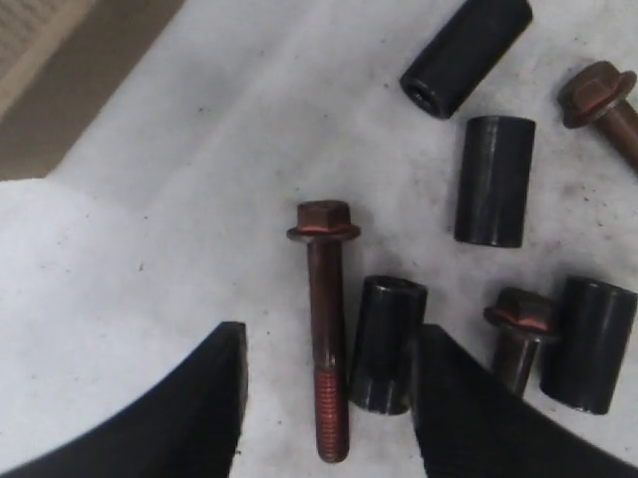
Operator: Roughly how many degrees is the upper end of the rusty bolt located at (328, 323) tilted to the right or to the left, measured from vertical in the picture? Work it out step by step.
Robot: Ends: upper (323, 200); lower (334, 462)
Result: to the left by 3 deg
